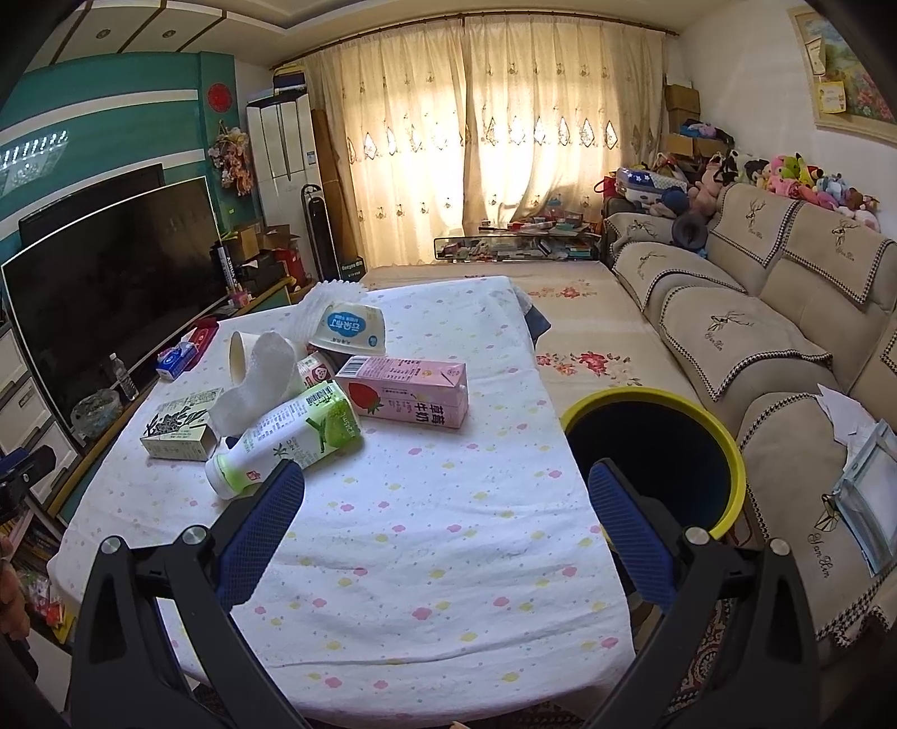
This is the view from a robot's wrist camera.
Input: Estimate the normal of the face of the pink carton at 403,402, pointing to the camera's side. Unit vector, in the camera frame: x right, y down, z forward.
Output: x=-0.25, y=0.51, z=-0.82
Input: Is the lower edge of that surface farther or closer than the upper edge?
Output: Farther
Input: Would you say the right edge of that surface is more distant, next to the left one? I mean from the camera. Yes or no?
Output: No
